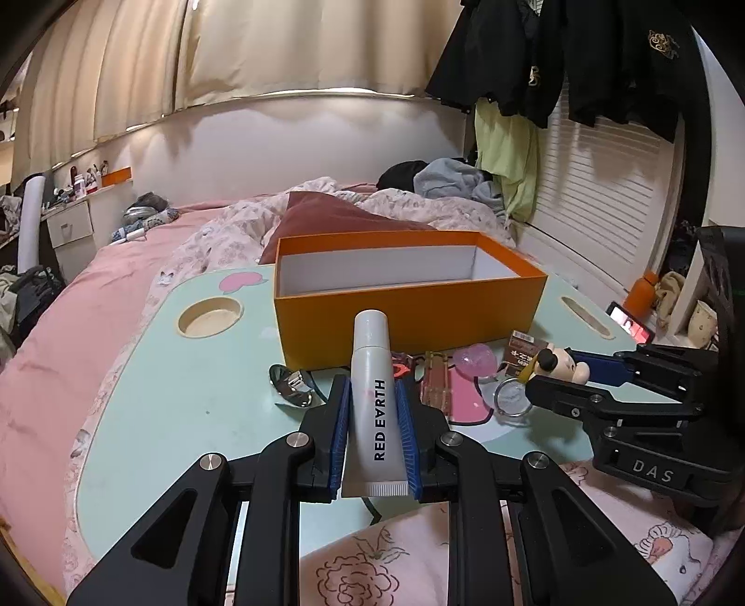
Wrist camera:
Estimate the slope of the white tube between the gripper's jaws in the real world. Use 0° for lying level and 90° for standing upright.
6 degrees
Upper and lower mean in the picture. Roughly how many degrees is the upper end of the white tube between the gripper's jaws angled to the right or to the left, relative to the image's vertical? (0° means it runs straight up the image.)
2 degrees left
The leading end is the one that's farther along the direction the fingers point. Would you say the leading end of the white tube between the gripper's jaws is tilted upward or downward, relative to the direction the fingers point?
up
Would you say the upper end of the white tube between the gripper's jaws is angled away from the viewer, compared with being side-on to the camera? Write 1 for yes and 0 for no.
1
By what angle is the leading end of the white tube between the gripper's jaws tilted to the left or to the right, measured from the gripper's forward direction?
1 degree left
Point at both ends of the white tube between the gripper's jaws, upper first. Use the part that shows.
(x=369, y=310) and (x=376, y=497)
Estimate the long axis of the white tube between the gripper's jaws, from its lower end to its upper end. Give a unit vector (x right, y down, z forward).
(-0.03, -0.60, 0.80)
